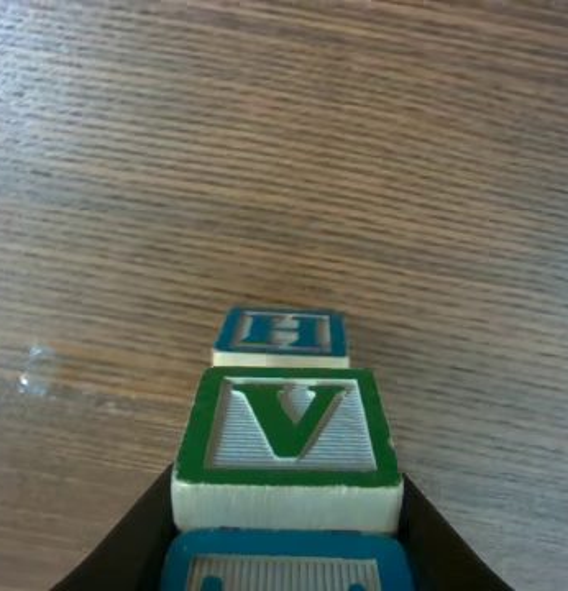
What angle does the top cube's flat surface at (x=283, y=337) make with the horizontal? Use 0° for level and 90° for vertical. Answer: 90 degrees.
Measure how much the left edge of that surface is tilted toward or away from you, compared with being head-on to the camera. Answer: 4 degrees away from me.
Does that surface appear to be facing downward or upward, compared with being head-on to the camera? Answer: Upward.
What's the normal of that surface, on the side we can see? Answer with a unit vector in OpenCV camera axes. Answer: (-0.03, -0.95, -0.31)
